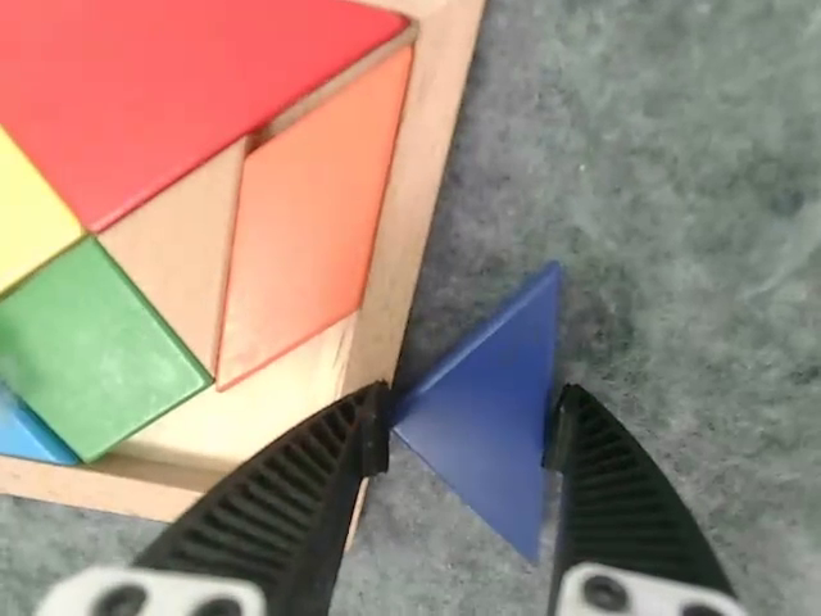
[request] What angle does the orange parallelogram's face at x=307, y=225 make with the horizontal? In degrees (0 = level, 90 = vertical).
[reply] 2°
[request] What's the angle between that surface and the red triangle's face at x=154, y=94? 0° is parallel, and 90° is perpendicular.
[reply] 1°
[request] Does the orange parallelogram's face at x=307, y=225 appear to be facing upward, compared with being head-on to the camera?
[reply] no
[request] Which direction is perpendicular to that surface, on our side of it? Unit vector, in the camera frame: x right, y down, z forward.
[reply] [-0.07, 0.32, -0.95]
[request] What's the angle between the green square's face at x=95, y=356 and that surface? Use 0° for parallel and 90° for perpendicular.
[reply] 1°
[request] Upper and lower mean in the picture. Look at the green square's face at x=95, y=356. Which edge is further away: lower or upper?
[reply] the lower edge
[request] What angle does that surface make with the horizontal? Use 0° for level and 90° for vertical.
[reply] 2°
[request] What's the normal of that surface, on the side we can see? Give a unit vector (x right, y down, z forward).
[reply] [-0.06, 0.31, -0.95]
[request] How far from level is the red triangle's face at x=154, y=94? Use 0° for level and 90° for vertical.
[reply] 2°
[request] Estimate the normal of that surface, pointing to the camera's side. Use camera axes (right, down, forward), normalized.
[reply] [-0.07, 0.30, -0.95]
